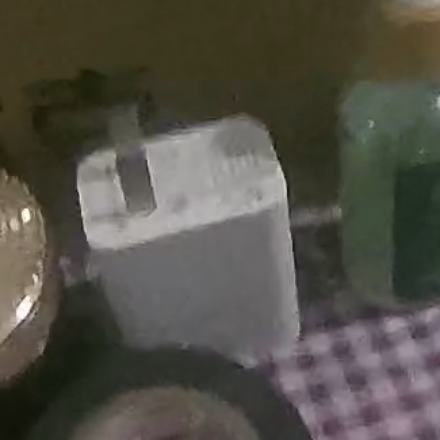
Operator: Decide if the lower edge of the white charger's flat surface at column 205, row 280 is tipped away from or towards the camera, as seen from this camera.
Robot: Away
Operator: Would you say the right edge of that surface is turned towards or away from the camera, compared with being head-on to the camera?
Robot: Away
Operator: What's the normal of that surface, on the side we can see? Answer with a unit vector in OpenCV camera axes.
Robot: [0.19, 0.69, -0.70]
